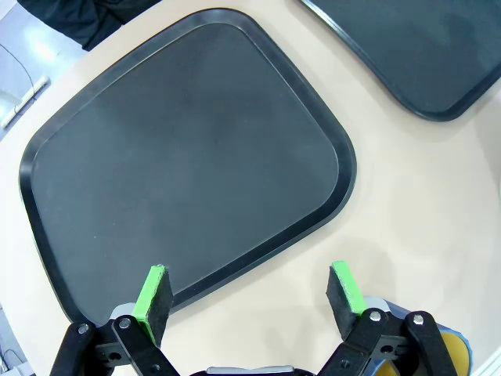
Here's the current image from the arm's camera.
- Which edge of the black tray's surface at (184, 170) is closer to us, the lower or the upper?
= Lower.
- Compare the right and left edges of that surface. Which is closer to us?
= Right.
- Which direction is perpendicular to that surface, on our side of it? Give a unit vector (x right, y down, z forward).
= (-0.10, -0.14, -0.98)
